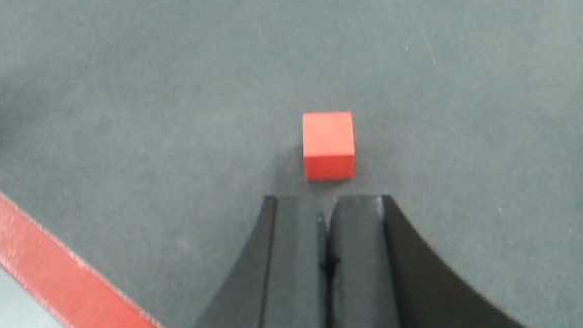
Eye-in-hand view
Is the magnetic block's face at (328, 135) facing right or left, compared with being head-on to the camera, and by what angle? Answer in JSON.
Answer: {"direction": "left", "degrees": 1}
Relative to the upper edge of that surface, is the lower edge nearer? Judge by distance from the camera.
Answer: yes
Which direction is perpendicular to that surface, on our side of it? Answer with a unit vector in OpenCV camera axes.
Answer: [-0.07, -0.49, -0.87]
